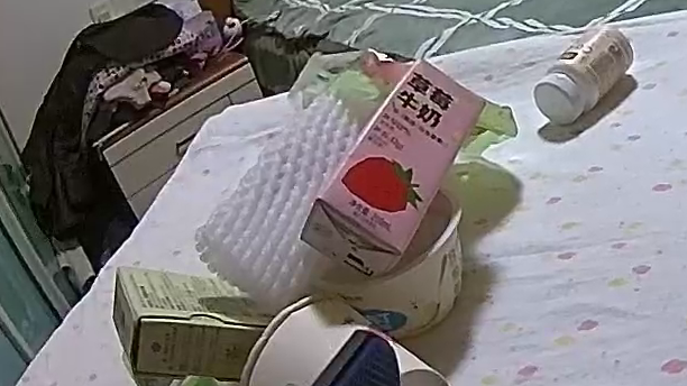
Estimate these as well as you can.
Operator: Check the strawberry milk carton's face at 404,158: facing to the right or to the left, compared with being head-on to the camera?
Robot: right
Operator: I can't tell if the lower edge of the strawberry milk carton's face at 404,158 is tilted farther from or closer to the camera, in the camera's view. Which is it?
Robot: closer
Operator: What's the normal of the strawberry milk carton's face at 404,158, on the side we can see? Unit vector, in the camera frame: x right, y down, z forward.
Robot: (0.28, -0.48, -0.83)
